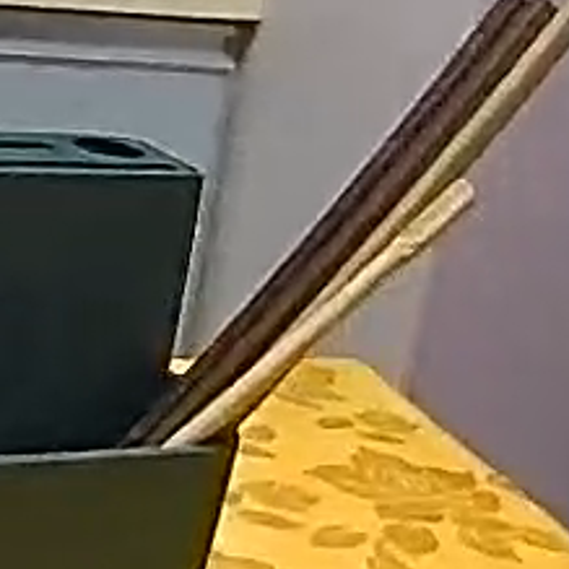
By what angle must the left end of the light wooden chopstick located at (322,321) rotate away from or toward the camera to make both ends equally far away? Turn it 2° toward the camera.
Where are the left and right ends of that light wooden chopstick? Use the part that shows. (168,457) and (469,180)
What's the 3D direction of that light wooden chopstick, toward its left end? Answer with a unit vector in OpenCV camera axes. [-0.76, 0.65, 0.04]
